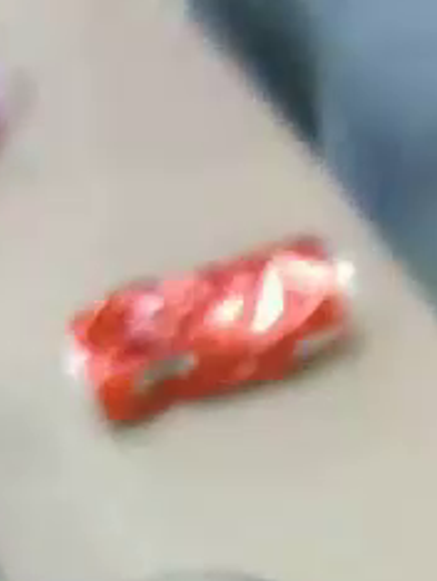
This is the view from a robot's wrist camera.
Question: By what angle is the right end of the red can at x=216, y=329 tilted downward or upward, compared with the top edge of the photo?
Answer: 19 degrees upward

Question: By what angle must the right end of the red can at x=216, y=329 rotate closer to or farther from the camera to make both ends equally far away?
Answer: turn it 4 degrees closer to the camera

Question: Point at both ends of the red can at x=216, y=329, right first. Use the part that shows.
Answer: x=354, y=284 and x=79, y=379

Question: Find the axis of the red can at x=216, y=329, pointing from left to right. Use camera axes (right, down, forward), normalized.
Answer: (0.94, -0.33, 0.09)

